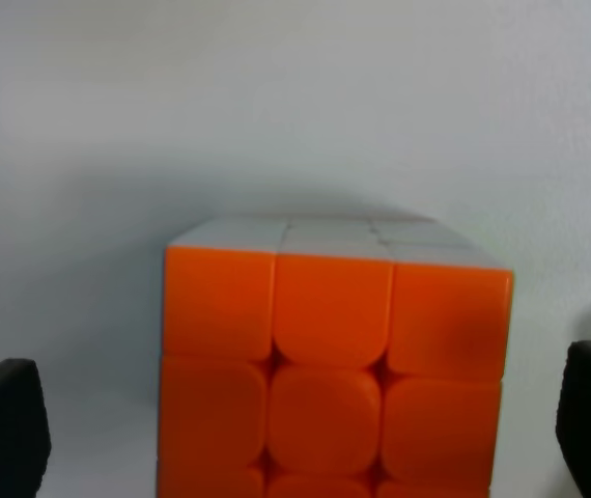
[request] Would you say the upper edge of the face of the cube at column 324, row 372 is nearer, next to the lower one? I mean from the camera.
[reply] yep
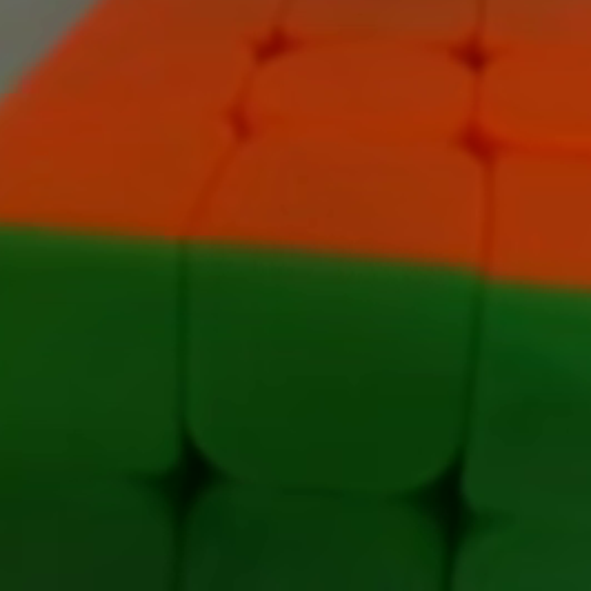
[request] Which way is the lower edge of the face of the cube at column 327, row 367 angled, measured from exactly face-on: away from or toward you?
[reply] away from me
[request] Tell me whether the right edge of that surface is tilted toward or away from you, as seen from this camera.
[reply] toward me
